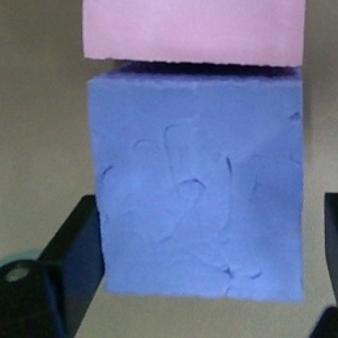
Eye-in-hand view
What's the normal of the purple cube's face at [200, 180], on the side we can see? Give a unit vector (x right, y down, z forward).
[-0.25, 0.35, -0.90]

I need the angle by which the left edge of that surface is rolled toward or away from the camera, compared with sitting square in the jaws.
7 degrees away

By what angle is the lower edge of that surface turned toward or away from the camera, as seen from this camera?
22 degrees away

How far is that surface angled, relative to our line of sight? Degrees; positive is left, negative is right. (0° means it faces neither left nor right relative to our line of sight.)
12

